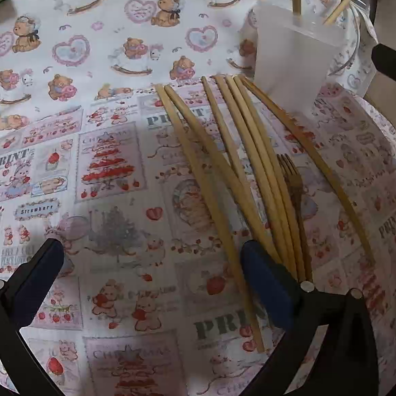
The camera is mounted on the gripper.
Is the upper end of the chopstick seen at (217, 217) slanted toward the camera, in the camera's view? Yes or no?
No.
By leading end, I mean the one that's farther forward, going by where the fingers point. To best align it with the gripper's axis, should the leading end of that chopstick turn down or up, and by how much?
Turn it 40° down.
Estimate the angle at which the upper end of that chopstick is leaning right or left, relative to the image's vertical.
21° left.
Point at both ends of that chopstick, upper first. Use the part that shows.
(156, 84) and (261, 352)
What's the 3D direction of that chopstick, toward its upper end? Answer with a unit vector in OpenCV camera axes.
[-0.33, -0.84, 0.42]
